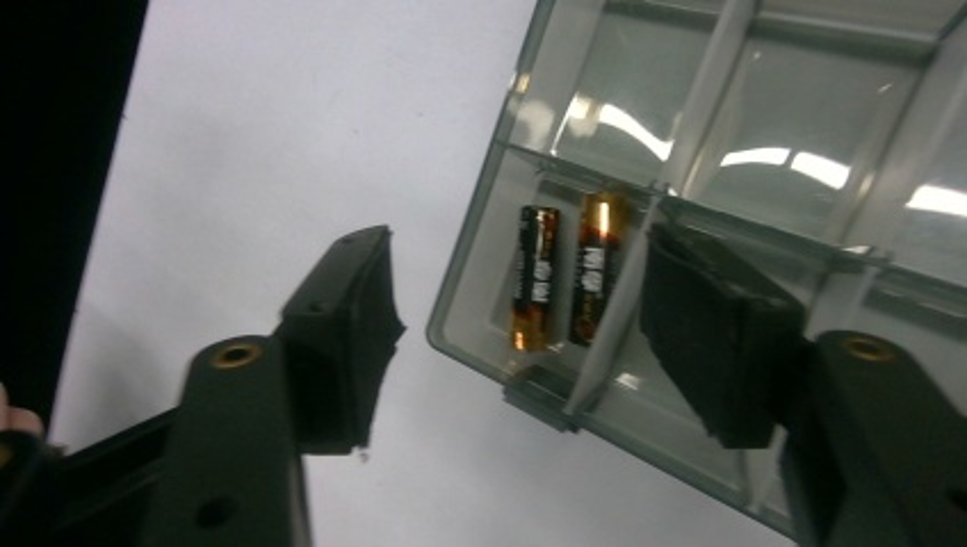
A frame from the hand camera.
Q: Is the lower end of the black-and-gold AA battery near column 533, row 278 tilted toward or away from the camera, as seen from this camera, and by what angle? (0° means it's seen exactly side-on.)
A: 6 degrees away.
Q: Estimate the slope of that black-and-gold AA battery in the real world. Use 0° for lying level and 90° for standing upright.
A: 4 degrees.
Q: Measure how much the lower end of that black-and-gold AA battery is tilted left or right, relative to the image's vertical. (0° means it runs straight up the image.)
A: 4 degrees left.
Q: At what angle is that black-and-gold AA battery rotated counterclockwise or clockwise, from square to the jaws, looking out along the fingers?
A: 3 degrees clockwise.
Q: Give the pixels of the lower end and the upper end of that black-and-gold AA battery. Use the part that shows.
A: column 528, row 350 and column 539, row 207
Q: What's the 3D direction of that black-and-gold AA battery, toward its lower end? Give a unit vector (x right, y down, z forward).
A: [-0.06, 0.99, 0.09]
